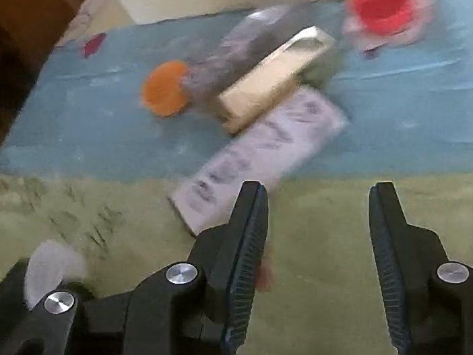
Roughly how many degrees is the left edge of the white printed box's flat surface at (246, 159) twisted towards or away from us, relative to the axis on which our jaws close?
away from us by 16 degrees

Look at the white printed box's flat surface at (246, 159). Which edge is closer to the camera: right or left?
the right edge

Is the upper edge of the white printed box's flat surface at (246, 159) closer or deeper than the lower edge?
deeper

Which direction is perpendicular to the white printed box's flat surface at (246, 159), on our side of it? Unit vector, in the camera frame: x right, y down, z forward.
x=-0.42, y=-0.45, z=-0.79

